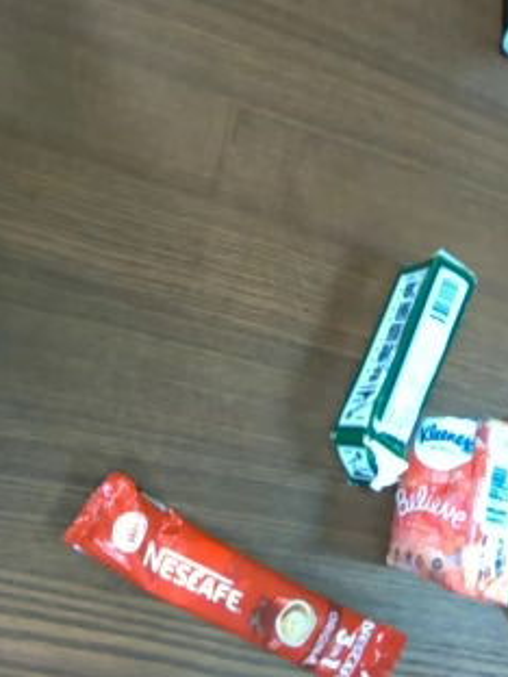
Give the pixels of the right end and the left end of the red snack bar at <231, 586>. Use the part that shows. <397, 667> and <78, 510>
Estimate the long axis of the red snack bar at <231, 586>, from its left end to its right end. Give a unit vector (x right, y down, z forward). (0.83, 0.49, 0.26)
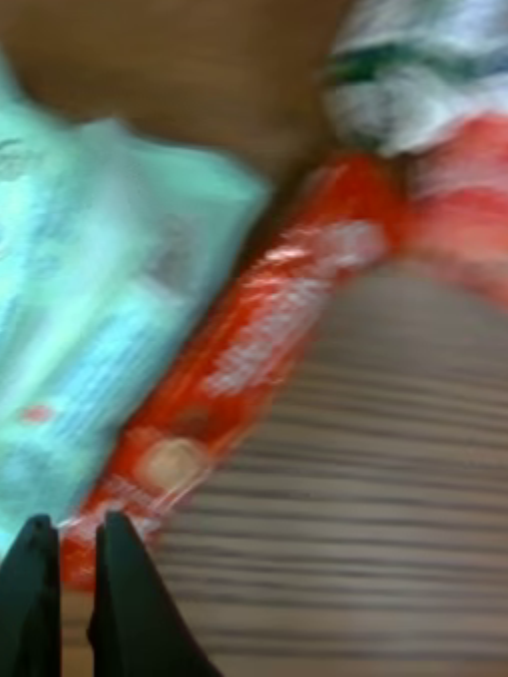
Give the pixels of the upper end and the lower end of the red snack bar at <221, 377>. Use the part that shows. <382, 166> and <64, 580>
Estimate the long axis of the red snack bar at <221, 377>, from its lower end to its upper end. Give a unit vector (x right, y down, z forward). (0.60, -0.80, 0.04)
